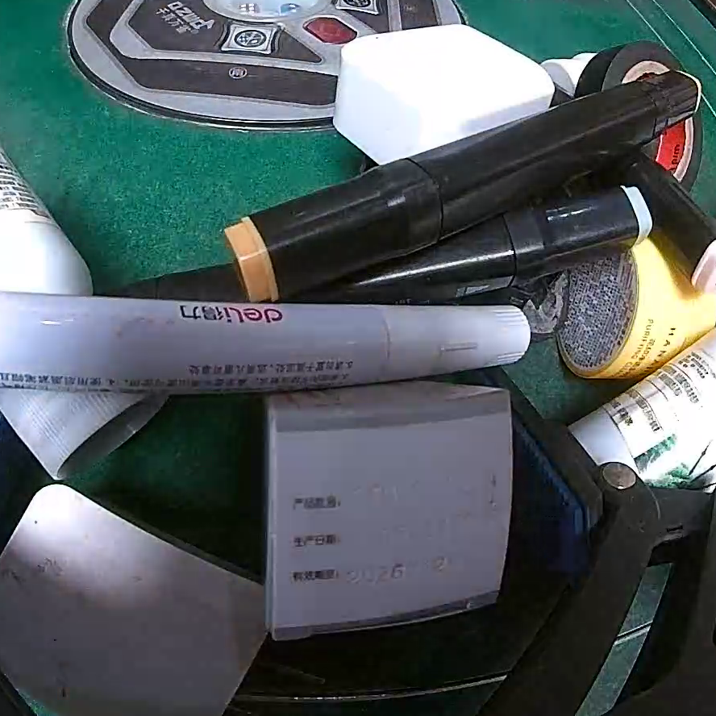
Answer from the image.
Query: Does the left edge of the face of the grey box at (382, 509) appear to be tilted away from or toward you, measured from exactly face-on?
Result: toward me
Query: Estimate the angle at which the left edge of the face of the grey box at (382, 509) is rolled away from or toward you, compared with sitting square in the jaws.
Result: 0 degrees
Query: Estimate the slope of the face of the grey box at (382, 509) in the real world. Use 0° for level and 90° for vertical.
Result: 6 degrees
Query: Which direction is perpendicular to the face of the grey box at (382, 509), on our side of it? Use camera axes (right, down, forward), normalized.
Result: [0.21, -0.25, -0.95]
